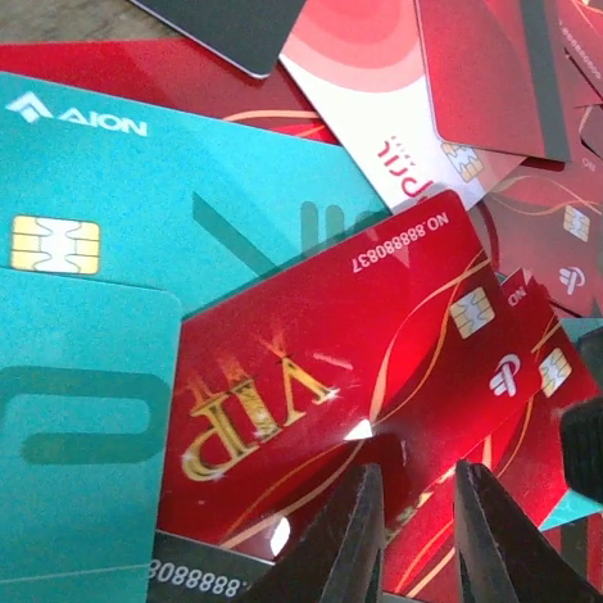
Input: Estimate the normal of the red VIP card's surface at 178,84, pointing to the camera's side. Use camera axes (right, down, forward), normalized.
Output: (0.35, -0.16, -0.92)
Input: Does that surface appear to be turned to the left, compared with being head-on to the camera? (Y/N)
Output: N
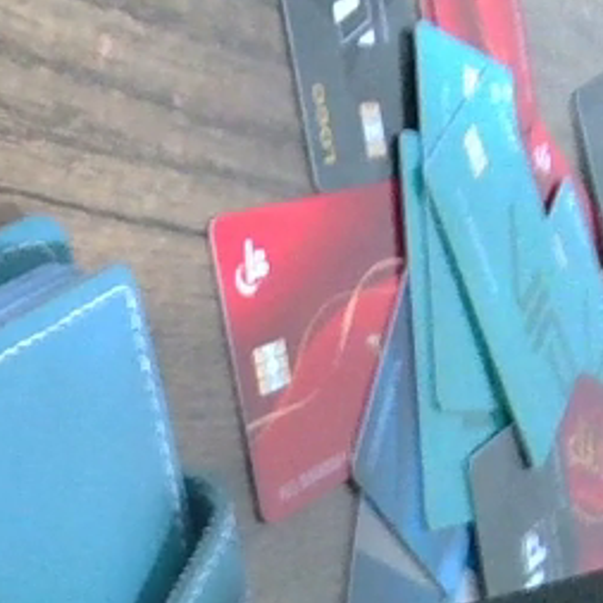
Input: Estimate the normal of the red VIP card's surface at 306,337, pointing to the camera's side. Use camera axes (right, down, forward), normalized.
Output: (0.87, -0.13, -0.47)
